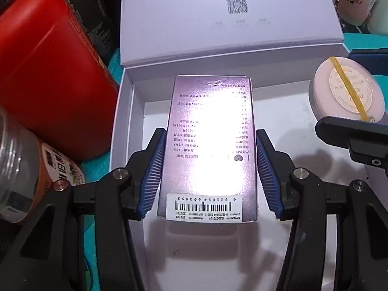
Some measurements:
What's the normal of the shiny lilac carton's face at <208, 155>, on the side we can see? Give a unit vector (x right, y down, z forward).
[-0.06, -0.32, -0.94]
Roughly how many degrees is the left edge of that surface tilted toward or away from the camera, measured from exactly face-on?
0 deg
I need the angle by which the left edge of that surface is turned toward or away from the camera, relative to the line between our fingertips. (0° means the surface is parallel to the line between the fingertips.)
1 deg away from the camera
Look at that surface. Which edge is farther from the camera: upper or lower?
The upper edge
